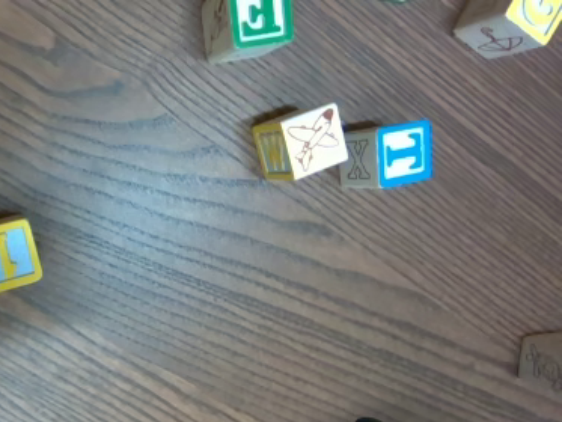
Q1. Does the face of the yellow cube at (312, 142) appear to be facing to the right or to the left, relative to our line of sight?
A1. To the right.

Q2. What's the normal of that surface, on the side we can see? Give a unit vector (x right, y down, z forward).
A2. [0.45, 0.09, -0.89]

